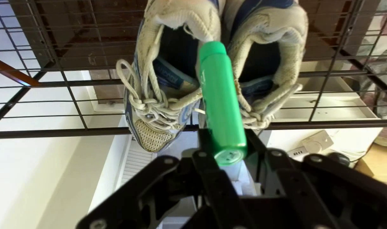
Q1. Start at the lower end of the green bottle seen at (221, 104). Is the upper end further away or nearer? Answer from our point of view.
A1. Further away

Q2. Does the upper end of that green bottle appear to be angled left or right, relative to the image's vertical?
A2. Left

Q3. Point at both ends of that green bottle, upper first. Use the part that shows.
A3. (208, 41) and (233, 165)

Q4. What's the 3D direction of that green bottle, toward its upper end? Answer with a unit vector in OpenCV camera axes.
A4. (-0.11, -0.87, 0.48)

